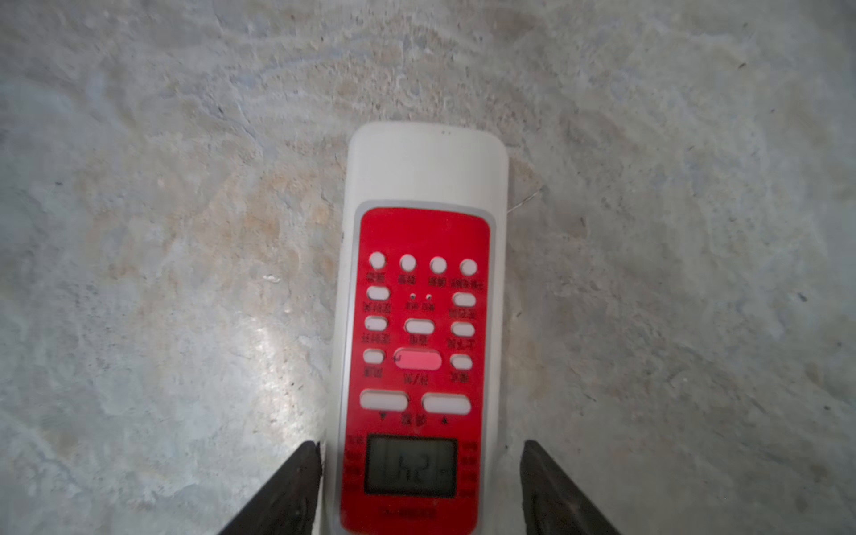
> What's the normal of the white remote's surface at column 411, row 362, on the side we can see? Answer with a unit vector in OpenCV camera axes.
x=0.10, y=-0.15, z=-0.98
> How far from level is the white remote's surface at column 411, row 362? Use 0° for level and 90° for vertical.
1 deg
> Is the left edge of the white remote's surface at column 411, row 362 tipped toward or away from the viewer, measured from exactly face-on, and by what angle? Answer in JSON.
{"direction": "toward", "degrees": 3}
